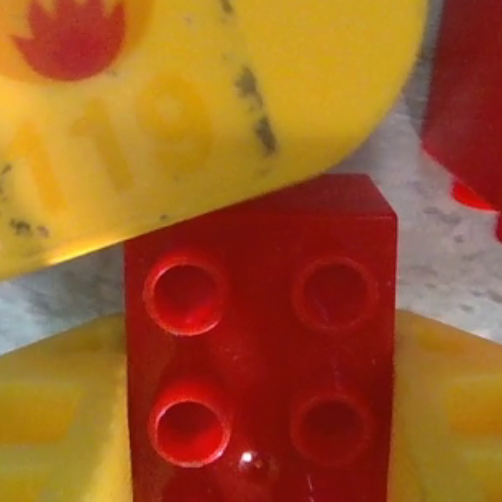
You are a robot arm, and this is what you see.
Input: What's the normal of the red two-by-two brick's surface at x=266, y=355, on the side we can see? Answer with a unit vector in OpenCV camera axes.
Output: x=0.00, y=0.31, z=-0.95
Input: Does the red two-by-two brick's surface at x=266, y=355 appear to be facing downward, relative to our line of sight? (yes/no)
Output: yes
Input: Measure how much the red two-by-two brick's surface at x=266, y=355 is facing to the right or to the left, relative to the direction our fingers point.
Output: 0 degrees
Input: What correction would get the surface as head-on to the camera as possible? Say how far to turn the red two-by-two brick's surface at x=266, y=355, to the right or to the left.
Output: turn it 1 degree left
